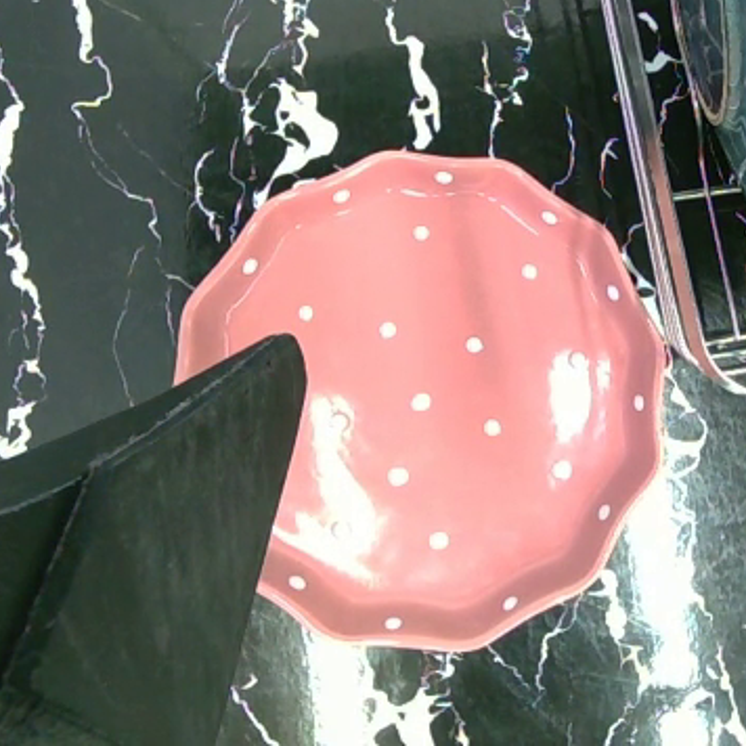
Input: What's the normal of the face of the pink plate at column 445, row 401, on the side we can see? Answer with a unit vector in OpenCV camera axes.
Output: x=-0.13, y=0.03, z=-0.99
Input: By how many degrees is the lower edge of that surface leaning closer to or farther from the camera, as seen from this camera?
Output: farther from the camera by 4°
